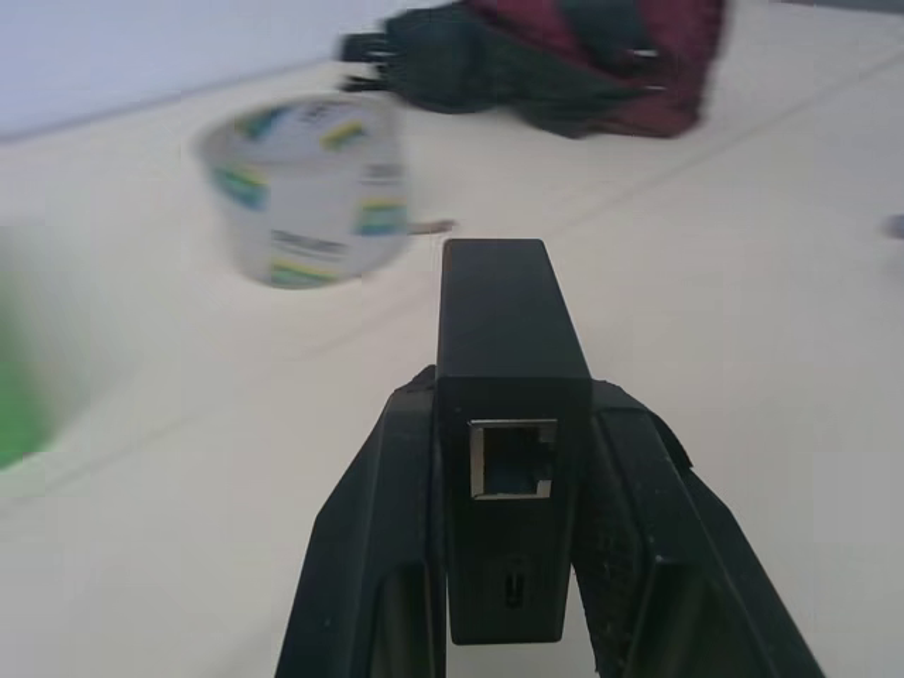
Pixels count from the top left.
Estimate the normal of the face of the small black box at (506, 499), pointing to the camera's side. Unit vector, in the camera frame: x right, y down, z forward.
x=-0.07, y=0.39, z=-0.92
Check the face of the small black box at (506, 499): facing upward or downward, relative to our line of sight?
Down
